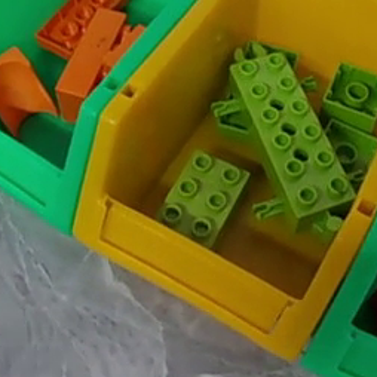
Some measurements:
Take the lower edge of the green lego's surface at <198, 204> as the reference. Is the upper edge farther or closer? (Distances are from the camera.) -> Farther.
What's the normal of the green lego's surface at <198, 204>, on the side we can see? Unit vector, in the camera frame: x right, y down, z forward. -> x=-0.06, y=-0.43, z=-0.90
